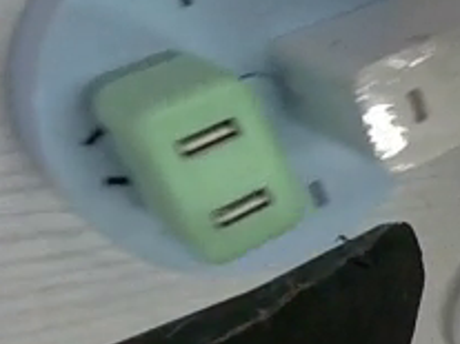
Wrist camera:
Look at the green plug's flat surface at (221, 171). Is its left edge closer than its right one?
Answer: yes
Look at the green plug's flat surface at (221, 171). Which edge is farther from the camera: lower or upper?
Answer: lower
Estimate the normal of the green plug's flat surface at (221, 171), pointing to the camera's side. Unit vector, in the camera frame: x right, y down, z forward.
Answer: (0.29, 0.15, -0.94)
